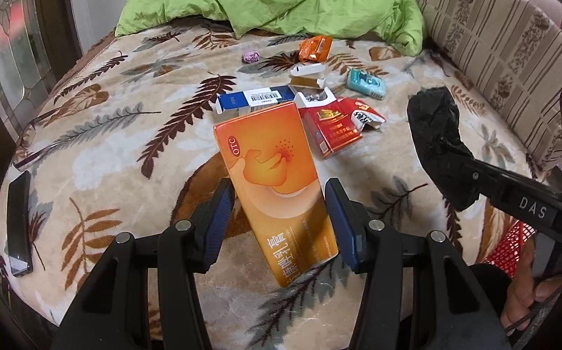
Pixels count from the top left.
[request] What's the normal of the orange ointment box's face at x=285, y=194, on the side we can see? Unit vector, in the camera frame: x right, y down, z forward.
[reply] x=0.37, y=0.09, z=-0.93
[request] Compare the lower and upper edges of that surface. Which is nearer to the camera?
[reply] upper
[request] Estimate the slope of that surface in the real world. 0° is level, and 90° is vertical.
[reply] 43°
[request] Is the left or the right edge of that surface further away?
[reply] right
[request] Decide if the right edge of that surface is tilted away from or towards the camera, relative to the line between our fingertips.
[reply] away
